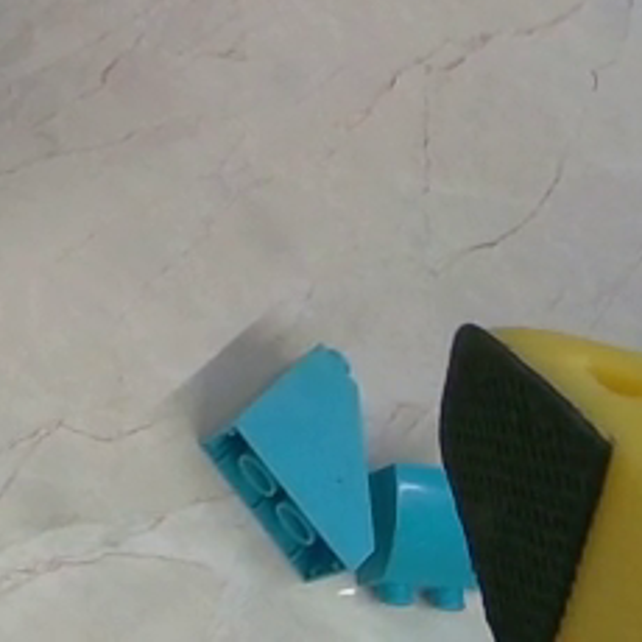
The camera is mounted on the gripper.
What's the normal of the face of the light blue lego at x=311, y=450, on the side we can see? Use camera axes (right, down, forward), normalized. [0.40, -0.29, -0.87]
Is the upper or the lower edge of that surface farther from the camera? Upper
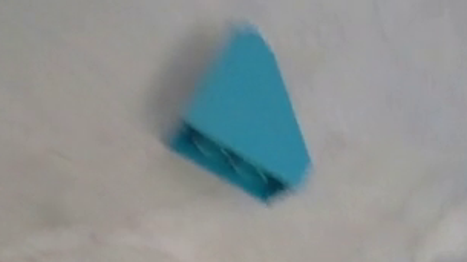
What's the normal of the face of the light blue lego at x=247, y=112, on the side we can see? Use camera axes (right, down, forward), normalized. [0.30, -0.31, -0.90]
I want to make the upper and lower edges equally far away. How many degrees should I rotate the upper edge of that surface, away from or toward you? Turn it toward me by 21 deg
